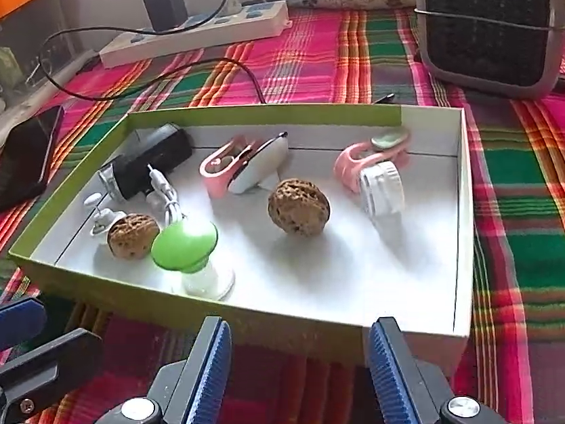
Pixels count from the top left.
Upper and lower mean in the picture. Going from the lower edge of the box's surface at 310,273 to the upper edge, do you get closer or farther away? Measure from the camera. Farther away.
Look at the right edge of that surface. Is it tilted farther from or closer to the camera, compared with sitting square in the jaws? Closer.
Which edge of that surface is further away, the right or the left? Left.
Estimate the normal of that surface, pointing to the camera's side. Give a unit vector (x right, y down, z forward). [-0.19, -0.71, -0.68]
